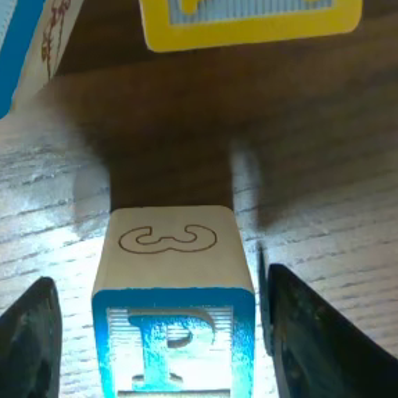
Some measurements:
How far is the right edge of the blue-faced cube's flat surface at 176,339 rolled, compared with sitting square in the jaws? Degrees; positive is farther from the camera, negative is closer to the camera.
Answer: -1
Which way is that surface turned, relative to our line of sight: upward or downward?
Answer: down
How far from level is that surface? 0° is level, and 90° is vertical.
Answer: 2°
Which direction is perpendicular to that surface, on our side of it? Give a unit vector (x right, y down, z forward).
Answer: [0.08, 0.48, -0.87]
